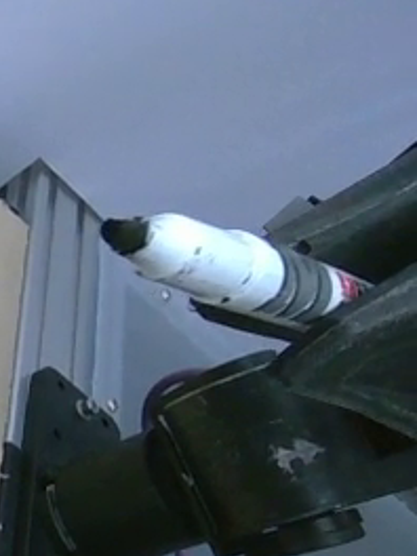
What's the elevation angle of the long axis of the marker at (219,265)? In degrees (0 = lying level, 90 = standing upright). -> 2°
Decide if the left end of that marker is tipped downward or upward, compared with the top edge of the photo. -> upward
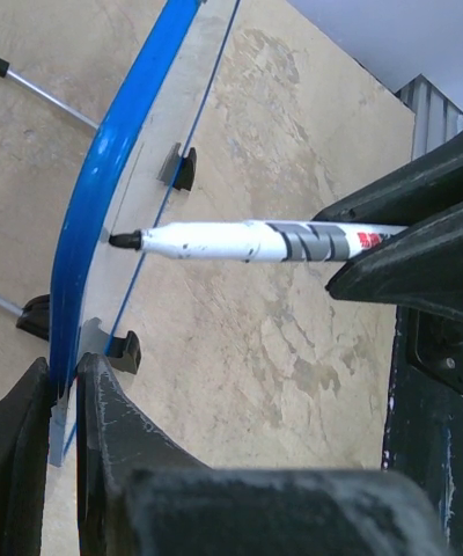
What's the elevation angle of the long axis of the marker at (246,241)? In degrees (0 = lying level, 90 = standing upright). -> 5°
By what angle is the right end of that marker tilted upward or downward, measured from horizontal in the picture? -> downward by 1°
